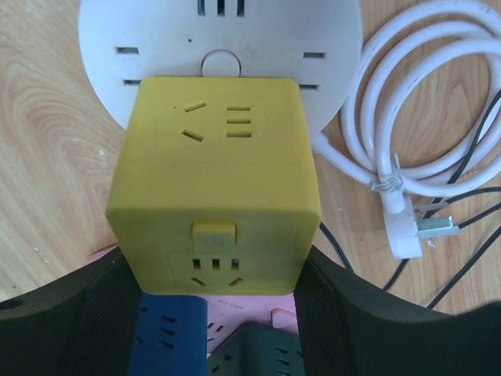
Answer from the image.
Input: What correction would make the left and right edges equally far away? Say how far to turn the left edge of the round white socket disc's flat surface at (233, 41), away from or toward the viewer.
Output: turn it 2 degrees toward the viewer
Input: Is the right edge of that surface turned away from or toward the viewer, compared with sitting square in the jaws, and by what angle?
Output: 2 degrees toward the viewer
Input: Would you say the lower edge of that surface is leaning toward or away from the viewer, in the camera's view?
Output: away from the viewer
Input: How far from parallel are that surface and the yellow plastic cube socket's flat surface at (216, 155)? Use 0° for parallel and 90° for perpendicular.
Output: 80 degrees
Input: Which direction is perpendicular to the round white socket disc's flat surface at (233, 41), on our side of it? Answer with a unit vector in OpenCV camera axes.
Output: x=0.00, y=0.68, z=-0.73
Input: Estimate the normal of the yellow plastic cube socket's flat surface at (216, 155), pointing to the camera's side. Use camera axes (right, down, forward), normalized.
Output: x=0.05, y=-0.60, z=-0.80
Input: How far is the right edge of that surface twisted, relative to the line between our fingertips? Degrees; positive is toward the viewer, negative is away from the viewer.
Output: -1
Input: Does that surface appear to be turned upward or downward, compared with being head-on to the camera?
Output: upward
